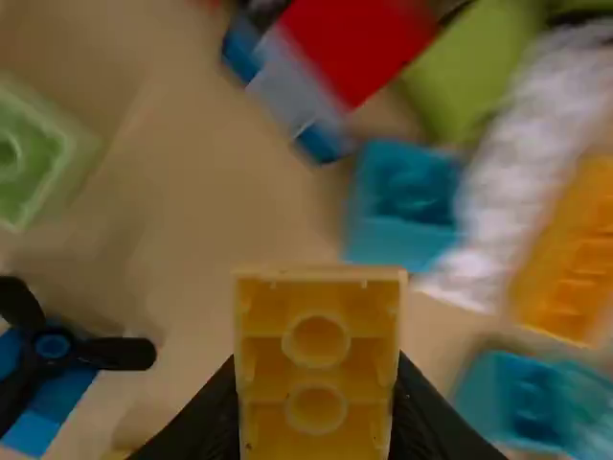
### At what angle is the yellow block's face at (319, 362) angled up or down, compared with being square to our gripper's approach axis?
up by 8°

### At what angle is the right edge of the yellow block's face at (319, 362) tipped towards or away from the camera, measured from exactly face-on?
away by 3°

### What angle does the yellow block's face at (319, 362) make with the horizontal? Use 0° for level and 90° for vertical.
4°

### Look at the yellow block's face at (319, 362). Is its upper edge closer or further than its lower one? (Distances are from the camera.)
closer

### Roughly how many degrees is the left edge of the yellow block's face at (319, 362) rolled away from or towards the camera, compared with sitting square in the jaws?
towards by 1°

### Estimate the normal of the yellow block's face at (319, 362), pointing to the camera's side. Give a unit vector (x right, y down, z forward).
(0.00, 0.30, -0.95)

